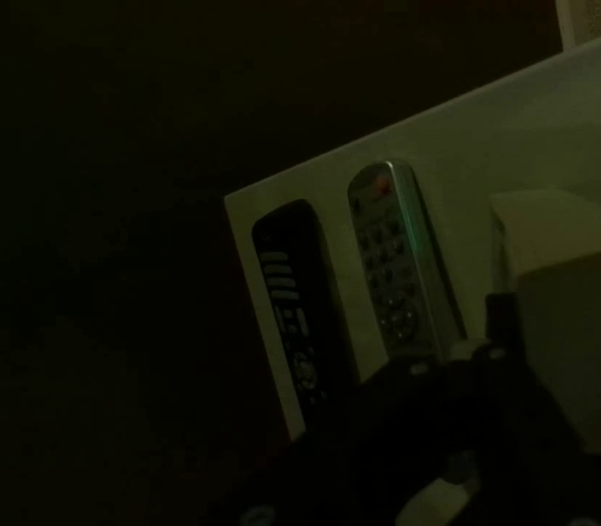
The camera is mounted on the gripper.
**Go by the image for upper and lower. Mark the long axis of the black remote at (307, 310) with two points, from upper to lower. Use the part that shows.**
(280, 203) and (333, 418)

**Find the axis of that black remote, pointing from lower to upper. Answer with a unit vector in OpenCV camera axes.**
(-0.23, -0.97, -0.09)

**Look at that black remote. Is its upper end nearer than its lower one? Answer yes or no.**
yes

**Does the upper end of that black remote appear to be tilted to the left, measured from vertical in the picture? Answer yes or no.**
yes

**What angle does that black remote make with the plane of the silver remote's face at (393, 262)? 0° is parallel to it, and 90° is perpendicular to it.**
7°

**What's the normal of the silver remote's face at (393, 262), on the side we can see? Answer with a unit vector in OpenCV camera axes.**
(-0.85, 0.12, -0.52)

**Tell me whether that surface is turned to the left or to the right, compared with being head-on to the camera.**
left

